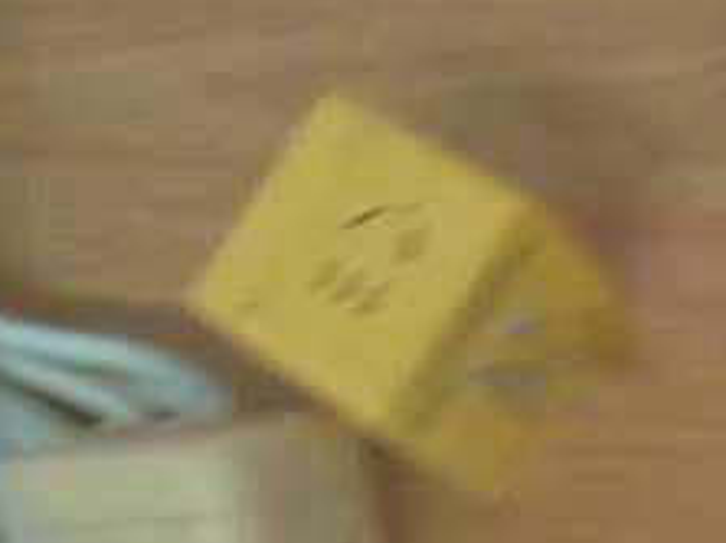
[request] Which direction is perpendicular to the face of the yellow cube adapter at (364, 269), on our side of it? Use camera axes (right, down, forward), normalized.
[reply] x=-0.50, y=-0.41, z=-0.76
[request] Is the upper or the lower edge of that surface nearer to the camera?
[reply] Lower
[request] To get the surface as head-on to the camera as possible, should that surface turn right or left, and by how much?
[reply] Turn it right by 33 degrees
